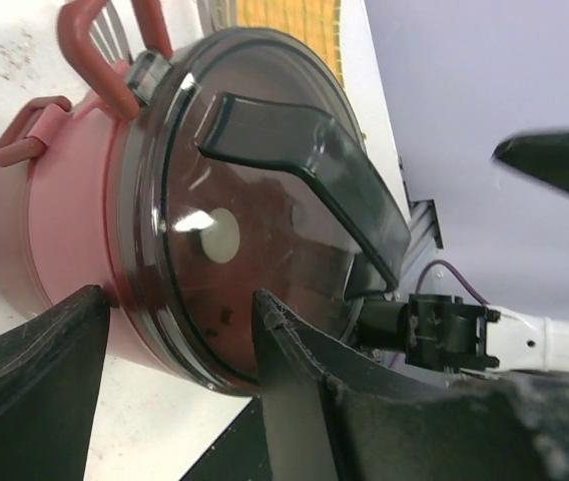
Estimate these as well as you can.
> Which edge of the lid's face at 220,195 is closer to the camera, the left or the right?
left
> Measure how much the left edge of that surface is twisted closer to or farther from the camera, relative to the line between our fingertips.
41° closer
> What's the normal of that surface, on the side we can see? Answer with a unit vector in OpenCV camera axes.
(0.79, 0.03, -0.61)
